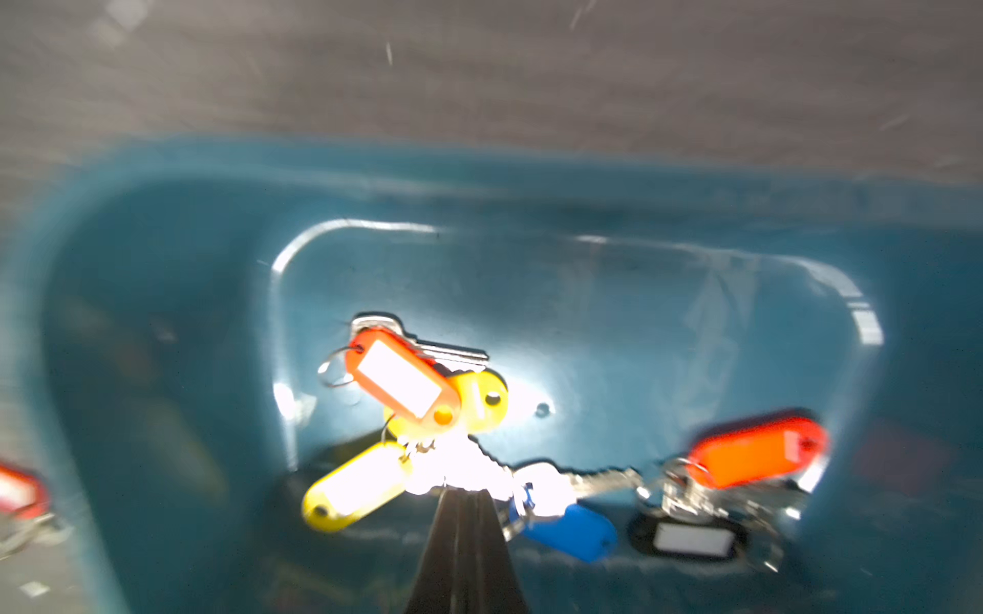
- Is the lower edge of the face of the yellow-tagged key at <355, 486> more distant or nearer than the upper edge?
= more distant
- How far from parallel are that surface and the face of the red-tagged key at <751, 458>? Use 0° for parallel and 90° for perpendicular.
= 10 degrees
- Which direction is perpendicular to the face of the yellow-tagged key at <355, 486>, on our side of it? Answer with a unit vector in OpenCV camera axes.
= [0.08, 0.24, -0.97]
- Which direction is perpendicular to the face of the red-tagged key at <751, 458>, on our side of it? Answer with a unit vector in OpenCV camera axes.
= [-0.09, 0.24, -0.97]
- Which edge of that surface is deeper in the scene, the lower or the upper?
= lower
